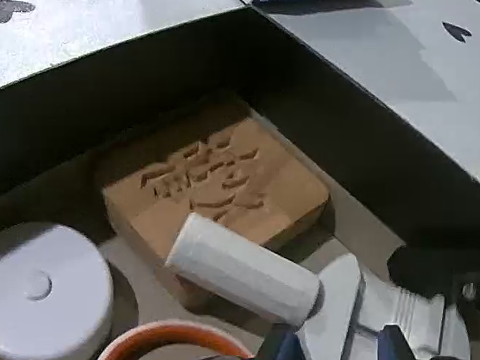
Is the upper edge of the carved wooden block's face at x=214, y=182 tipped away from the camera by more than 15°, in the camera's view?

Yep

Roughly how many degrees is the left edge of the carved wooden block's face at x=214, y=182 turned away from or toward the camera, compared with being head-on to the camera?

Toward by 14°

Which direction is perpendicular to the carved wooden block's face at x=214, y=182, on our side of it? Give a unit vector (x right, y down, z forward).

[0.23, -0.63, -0.74]

